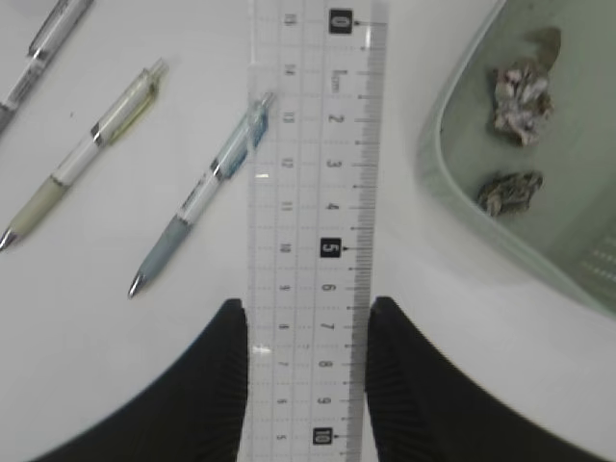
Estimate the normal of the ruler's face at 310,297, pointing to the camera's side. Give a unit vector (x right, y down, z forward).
(0.03, 0.20, -0.98)
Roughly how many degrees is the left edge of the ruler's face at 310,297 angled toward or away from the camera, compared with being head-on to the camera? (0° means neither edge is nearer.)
2° toward
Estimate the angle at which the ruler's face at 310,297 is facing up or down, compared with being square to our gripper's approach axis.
15° up
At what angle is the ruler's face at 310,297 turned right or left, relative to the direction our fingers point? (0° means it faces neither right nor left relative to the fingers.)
0°
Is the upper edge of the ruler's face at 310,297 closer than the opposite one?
yep
